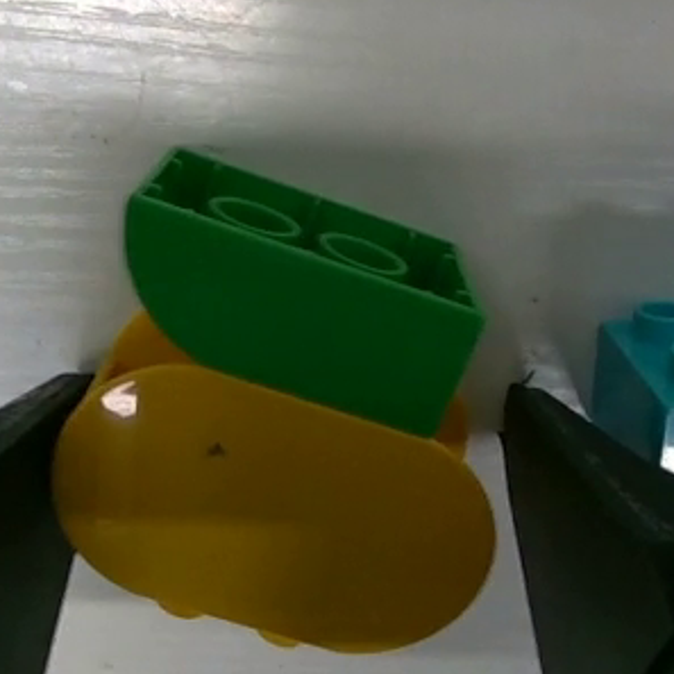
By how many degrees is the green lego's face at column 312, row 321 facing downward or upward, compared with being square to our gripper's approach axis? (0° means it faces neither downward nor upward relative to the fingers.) 35 degrees up
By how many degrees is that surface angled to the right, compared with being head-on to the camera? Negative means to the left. -5
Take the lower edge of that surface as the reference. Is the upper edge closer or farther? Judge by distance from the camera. Closer
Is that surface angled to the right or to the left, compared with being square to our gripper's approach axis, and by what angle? 4 degrees left
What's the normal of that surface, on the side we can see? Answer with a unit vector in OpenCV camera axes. (-0.06, 0.31, -0.95)
